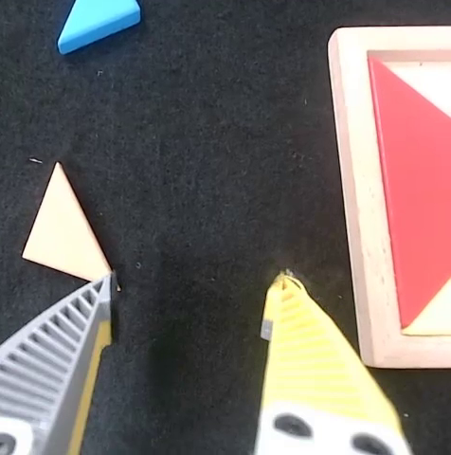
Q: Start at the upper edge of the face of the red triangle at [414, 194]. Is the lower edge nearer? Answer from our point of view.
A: Yes
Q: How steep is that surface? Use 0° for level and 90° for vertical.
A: 1°
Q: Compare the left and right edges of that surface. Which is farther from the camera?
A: The right edge
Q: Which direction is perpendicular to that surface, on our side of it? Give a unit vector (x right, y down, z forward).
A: (0.17, -0.18, -0.97)
